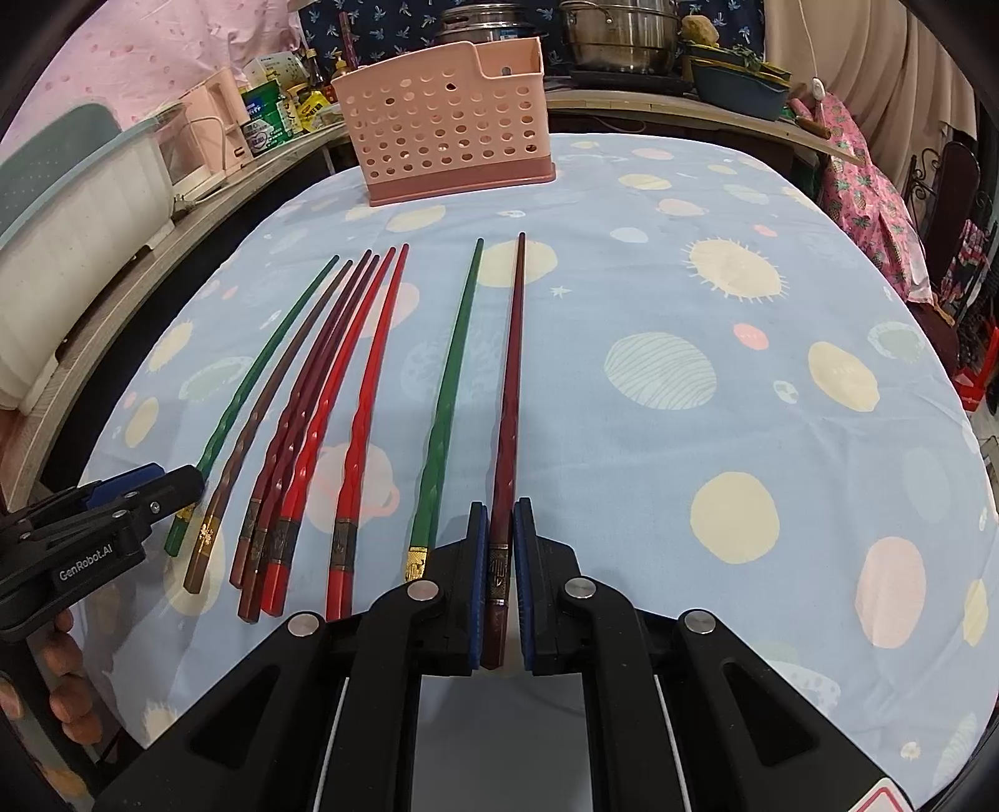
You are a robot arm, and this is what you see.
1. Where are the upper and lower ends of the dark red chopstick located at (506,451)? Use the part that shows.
(522,232) and (490,669)
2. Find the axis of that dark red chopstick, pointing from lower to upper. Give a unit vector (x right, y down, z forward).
(0.07, -0.79, 0.61)
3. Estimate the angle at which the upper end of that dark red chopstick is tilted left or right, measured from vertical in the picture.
4 deg right
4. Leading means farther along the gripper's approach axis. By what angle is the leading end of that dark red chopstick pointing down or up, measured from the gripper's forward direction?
40 deg up
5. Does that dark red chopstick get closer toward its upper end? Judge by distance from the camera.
No
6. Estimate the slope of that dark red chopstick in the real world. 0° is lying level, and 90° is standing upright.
1 deg
